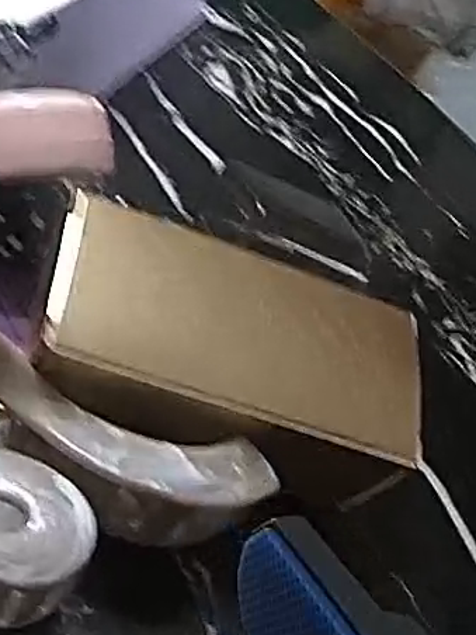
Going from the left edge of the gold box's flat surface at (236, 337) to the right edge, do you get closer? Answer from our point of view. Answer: Nope.
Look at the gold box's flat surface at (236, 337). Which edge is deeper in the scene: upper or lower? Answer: The upper edge.
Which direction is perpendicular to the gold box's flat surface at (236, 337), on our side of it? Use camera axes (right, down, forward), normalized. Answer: [0.44, -0.44, -0.78]
